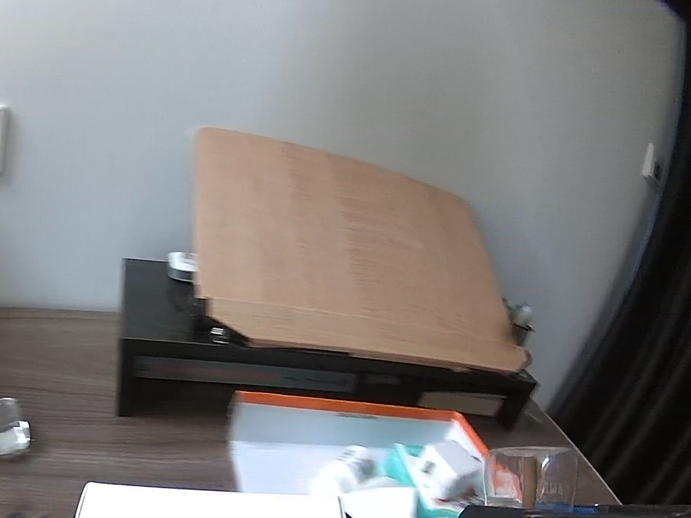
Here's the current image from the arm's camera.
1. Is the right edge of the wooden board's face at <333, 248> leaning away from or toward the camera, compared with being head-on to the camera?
away
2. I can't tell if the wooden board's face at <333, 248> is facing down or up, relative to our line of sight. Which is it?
up
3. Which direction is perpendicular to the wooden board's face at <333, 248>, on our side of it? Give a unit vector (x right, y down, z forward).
[0.47, -0.56, -0.68]
